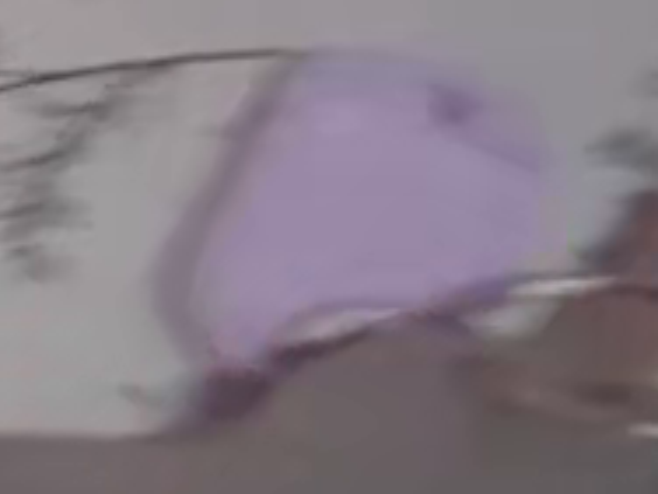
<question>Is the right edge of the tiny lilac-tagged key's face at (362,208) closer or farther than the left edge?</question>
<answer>Farther.</answer>
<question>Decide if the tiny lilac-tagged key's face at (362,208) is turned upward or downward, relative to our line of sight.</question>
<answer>Up.</answer>
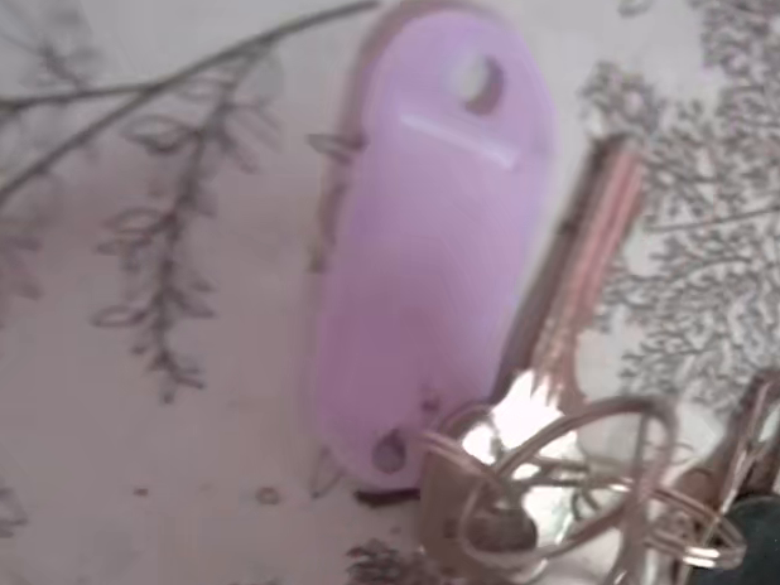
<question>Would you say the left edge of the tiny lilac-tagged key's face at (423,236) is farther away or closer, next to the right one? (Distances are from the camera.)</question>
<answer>Closer.</answer>
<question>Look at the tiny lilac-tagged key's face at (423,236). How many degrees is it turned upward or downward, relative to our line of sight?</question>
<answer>3 deg down.</answer>
